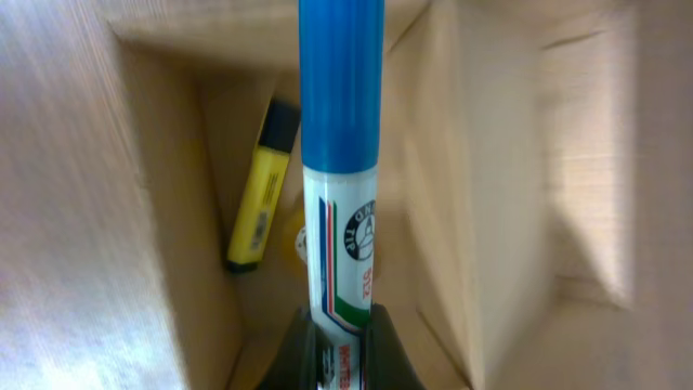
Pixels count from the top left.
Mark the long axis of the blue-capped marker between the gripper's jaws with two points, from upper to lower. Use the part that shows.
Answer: (340, 0) and (340, 388)
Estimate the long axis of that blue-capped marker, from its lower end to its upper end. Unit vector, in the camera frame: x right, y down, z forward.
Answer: (0.01, -0.96, -0.27)
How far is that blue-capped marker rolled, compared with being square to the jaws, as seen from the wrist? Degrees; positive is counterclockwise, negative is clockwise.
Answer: 0
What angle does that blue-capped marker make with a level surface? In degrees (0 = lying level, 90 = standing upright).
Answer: 8°.
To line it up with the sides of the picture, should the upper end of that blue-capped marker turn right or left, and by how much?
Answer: 0°.
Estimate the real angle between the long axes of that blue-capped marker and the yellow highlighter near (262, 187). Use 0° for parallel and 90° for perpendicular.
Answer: 19°.
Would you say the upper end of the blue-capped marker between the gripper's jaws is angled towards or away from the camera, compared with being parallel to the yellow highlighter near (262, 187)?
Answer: Towards.
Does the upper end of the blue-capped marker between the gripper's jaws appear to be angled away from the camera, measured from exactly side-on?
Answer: No.
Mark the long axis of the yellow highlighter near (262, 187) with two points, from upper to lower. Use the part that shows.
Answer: (286, 102) and (239, 273)
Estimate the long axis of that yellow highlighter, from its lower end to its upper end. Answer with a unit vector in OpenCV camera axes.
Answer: (0.28, -0.96, -0.09)
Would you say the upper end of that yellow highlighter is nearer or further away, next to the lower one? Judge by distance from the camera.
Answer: Nearer.
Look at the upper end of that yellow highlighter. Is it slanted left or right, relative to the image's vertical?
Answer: Right.
